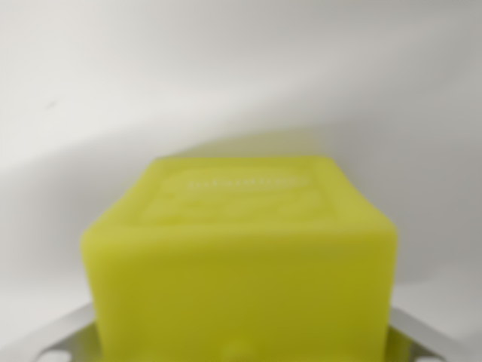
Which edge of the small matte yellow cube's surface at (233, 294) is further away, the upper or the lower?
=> Lower.
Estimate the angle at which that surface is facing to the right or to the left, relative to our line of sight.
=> Right by 1 degree.
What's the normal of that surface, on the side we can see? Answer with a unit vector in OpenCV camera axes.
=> [0.03, 0.30, -0.95]
